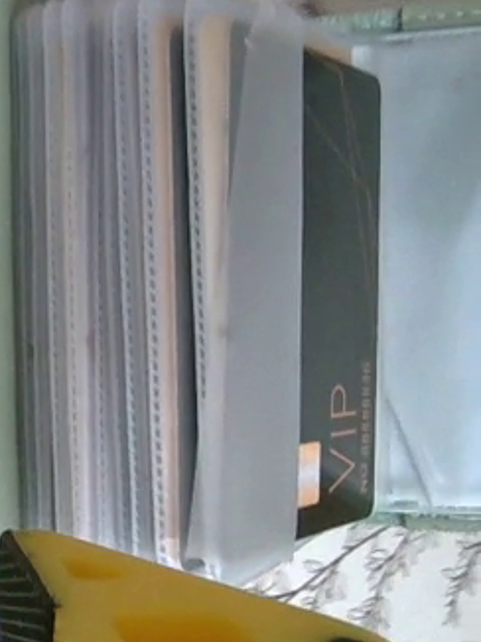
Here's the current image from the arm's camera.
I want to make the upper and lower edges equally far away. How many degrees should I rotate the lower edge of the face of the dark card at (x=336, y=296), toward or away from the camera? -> turn it toward the camera by 2°
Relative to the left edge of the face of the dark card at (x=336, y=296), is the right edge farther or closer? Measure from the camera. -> farther
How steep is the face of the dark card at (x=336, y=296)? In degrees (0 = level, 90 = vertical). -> 13°
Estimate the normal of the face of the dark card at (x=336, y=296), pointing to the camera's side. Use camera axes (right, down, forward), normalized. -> [0.88, 0.03, -0.48]
